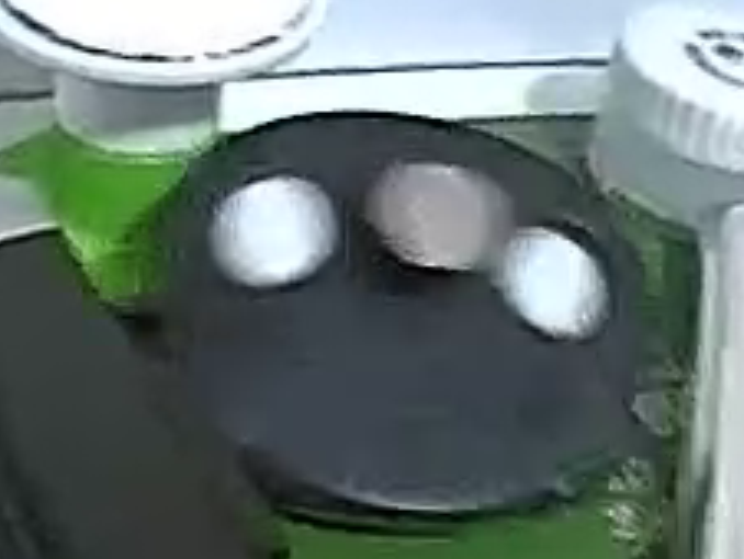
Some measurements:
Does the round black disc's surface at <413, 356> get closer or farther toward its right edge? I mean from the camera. Farther.
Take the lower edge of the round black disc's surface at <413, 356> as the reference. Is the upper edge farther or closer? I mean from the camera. Farther.
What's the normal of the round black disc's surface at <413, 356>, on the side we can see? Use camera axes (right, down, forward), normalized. x=0.26, y=-0.35, z=-0.90
